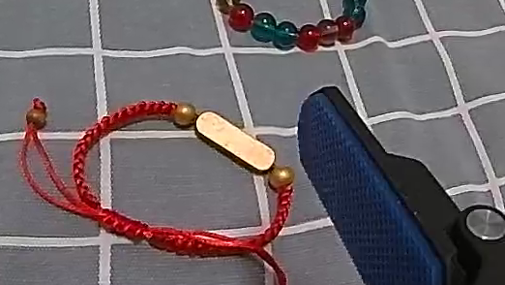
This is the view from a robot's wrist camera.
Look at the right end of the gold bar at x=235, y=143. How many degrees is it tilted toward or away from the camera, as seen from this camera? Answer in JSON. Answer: {"direction": "toward", "degrees": 3}
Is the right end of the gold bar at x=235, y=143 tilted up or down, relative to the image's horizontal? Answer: Down.
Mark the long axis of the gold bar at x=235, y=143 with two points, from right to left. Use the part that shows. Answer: x=273, y=166 and x=197, y=118
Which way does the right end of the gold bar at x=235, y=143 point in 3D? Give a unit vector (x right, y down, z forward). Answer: [0.84, 0.54, -0.03]
